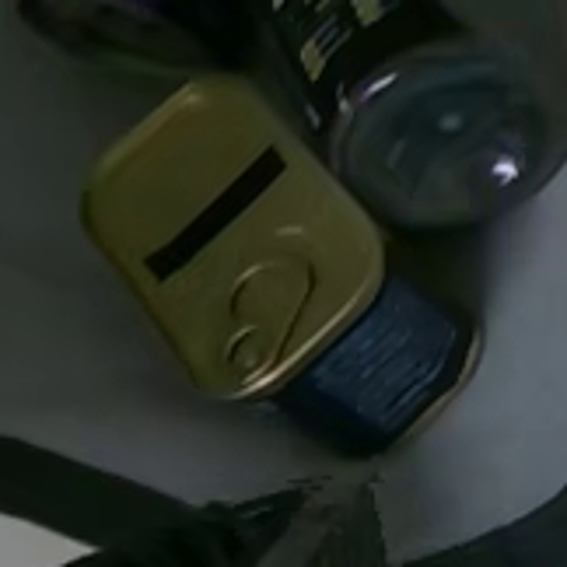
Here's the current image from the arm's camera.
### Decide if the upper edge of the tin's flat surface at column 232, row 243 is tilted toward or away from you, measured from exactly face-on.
Away from me

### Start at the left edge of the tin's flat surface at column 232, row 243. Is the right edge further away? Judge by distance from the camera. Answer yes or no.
No

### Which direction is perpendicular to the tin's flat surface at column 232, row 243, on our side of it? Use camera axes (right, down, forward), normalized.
x=-0.60, y=-0.43, z=-0.67

